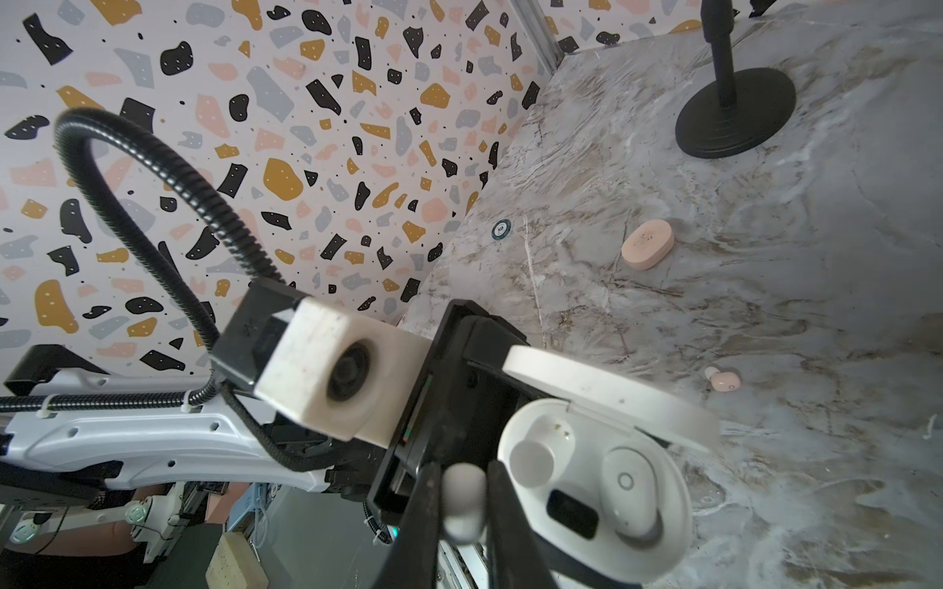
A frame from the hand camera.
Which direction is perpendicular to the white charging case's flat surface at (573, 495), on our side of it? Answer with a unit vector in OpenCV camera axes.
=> [-0.43, -0.39, -0.81]
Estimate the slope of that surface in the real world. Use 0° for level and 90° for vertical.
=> 14°.
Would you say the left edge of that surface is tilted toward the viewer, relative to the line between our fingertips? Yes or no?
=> No.
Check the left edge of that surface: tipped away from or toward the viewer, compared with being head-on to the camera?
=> Away.
